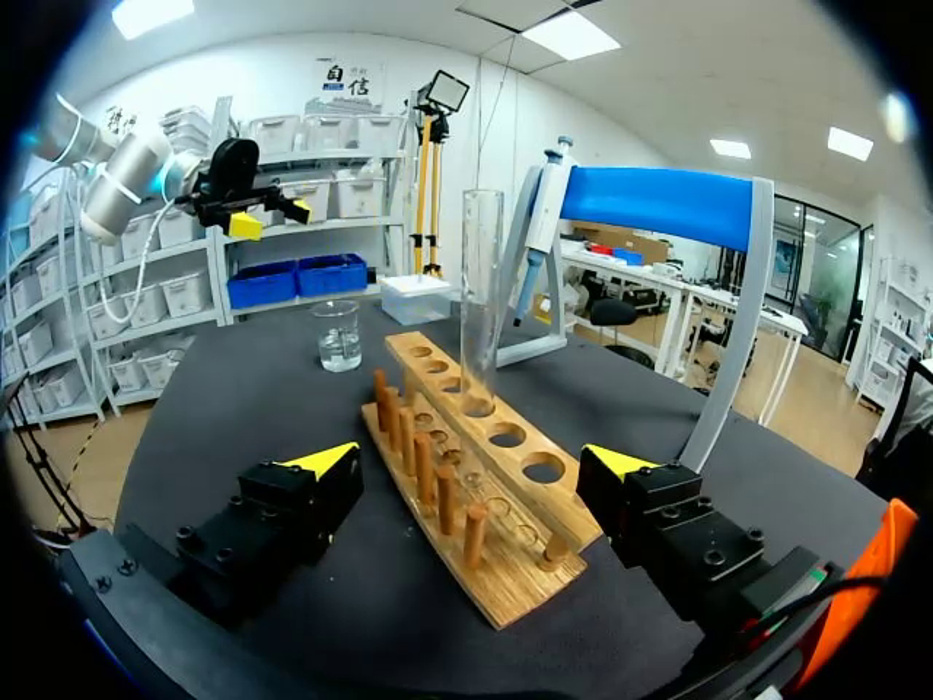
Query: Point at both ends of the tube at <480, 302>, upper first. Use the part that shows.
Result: <484, 190> and <476, 416>
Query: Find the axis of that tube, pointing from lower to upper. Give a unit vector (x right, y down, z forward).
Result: [0.01, -0.89, -0.46]
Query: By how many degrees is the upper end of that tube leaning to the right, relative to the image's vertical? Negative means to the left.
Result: 2
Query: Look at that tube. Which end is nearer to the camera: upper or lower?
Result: Upper
